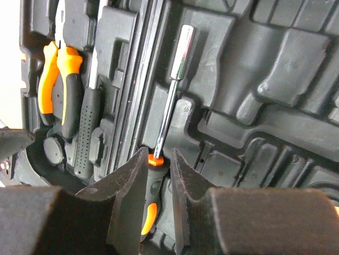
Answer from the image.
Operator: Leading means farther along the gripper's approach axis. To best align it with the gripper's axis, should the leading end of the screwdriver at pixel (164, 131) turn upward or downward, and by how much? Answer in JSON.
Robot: {"turn": "down", "degrees": 61}
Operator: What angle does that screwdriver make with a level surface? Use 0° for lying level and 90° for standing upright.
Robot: 0 degrees
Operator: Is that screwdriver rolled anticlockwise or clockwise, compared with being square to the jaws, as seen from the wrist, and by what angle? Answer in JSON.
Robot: {"direction": "clockwise", "degrees": 12}
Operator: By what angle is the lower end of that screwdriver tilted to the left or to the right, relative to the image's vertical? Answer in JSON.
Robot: {"direction": "left", "degrees": 11}
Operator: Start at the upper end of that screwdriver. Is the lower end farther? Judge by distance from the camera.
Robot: yes
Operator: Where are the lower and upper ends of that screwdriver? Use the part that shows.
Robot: (143, 241) and (185, 24)
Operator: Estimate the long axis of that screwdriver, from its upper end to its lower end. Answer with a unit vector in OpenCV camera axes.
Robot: x=-0.19, y=0.92, z=0.35
